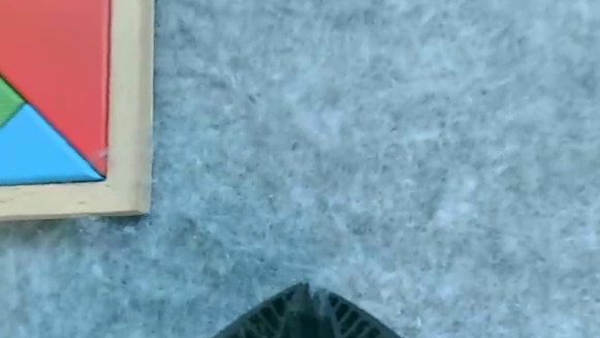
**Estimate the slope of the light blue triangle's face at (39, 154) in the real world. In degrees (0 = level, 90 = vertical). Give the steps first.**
Normal (right, down, forward): [-0.15, -0.20, -0.97]
Up: [-0.16, -0.22, -0.96]
Result: 2 deg

